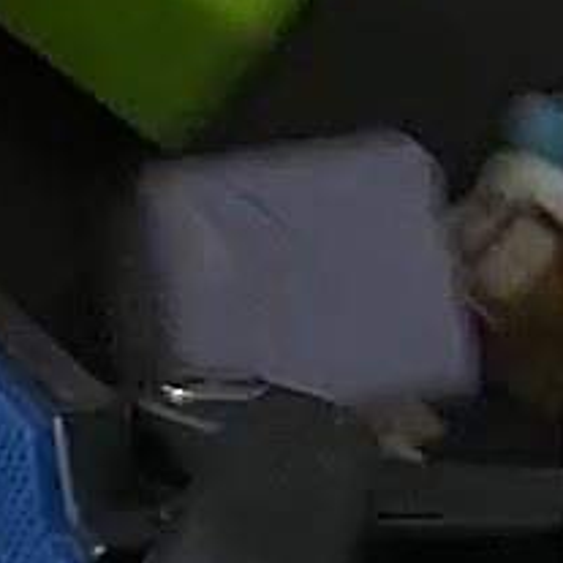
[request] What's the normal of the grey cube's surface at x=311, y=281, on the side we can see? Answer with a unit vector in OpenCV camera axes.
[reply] (0.26, -0.27, -0.93)
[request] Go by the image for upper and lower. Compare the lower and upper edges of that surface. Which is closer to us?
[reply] lower
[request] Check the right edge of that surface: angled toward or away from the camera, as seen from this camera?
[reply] away
